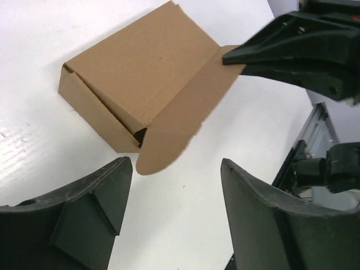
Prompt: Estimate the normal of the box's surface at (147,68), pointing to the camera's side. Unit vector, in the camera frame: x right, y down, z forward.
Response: (0.36, -0.40, -0.84)

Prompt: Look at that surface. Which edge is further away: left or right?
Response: the right edge

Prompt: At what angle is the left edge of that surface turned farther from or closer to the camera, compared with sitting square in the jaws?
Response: closer to the camera by 22°

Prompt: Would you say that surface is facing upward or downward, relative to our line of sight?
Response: upward

